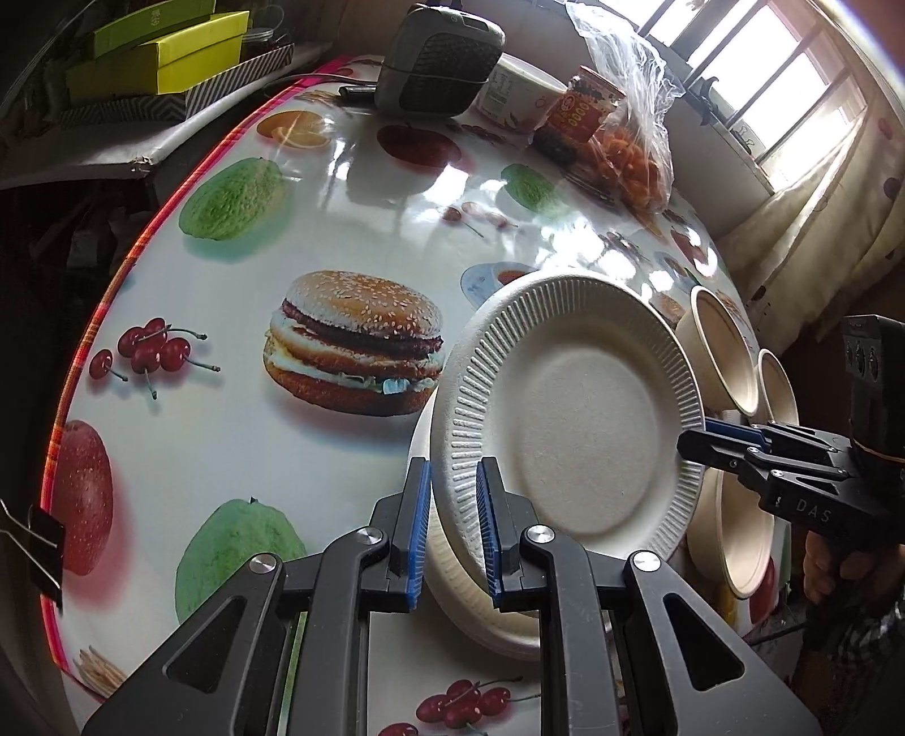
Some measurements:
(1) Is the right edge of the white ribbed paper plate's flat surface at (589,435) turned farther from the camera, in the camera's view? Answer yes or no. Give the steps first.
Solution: Normal (right, down, forward): (0.32, -0.28, -0.91)
Result: yes
